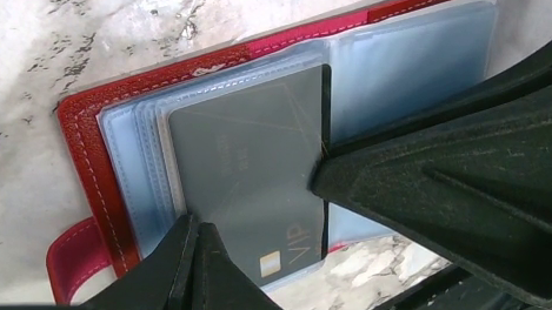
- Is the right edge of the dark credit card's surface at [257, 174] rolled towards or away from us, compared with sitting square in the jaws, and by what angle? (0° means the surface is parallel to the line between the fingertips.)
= away by 24 degrees
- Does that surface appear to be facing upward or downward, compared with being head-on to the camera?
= down
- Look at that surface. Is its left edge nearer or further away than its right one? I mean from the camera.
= nearer
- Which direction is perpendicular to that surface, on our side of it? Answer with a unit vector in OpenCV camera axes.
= x=0.51, y=0.42, z=-0.75
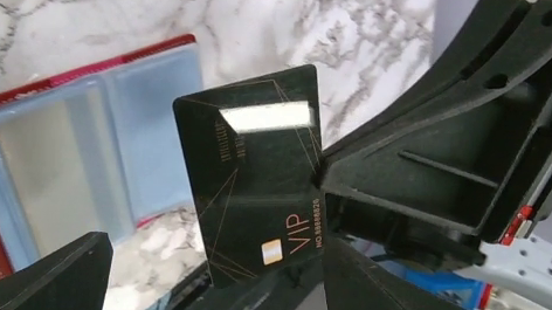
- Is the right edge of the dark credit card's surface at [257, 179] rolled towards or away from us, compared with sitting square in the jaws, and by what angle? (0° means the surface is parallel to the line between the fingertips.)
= away by 15 degrees
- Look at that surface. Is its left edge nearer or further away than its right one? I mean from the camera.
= nearer
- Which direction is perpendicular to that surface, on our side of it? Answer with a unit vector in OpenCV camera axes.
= x=0.34, y=0.36, z=-0.87
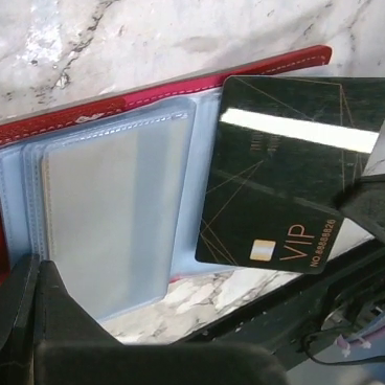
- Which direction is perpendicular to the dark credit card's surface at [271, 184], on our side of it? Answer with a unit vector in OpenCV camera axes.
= x=0.04, y=0.47, z=-0.88
